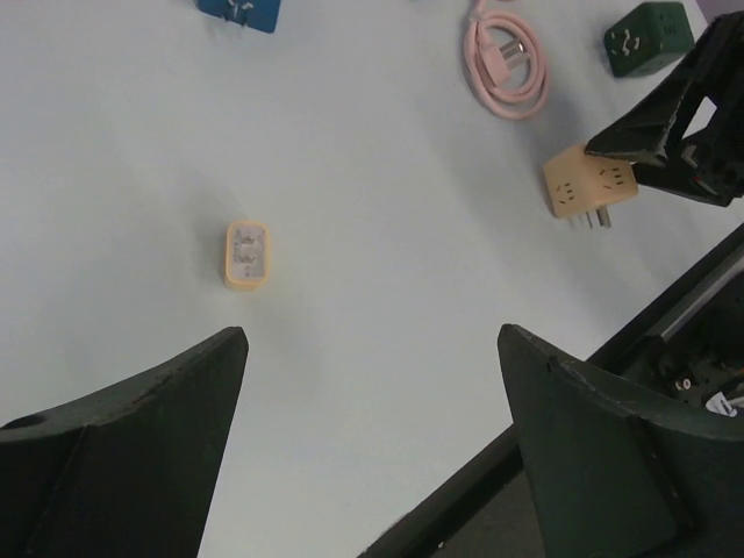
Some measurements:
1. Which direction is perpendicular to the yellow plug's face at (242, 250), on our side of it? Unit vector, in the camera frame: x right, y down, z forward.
[0.38, -0.15, -0.91]
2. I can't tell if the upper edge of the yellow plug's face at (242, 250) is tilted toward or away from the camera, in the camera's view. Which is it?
Away.
